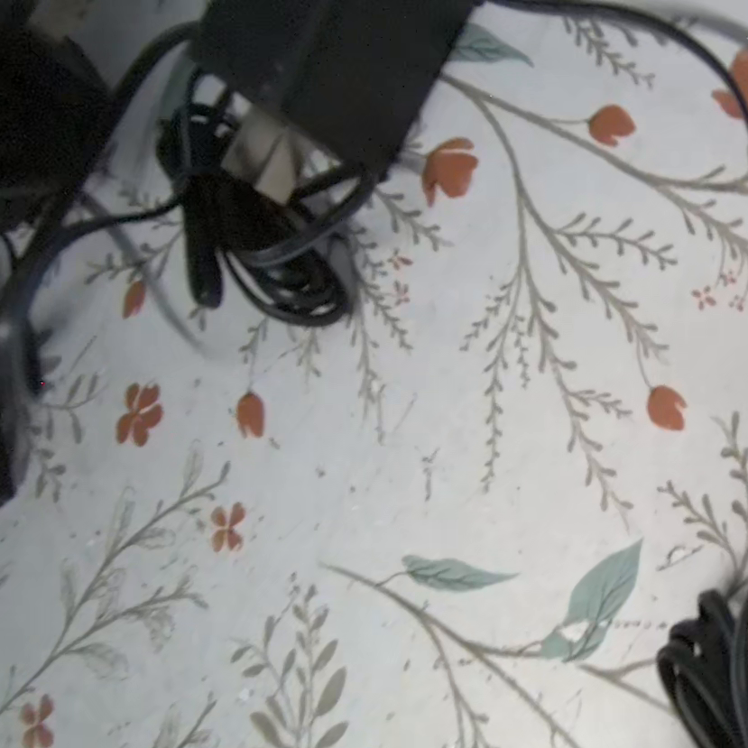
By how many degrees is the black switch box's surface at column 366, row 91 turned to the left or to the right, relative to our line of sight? Right by 22°
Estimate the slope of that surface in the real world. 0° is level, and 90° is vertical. 79°
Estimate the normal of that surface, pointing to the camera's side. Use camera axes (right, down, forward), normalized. (0.37, 0.34, -0.86)
